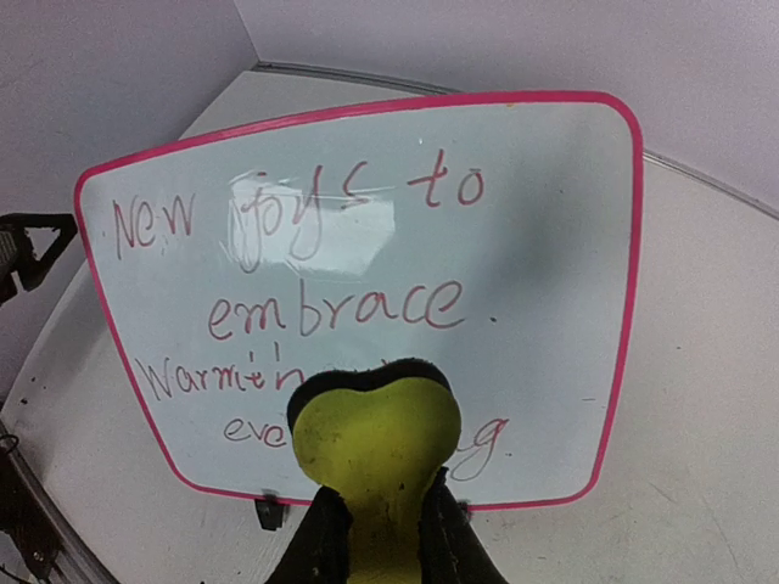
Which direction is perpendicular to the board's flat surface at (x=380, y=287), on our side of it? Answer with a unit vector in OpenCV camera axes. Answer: (-0.12, 0.37, -0.92)
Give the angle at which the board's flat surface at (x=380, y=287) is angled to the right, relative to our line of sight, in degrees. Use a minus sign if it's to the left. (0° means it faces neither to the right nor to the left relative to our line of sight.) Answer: -9
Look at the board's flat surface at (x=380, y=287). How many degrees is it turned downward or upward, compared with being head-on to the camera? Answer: 22 degrees downward
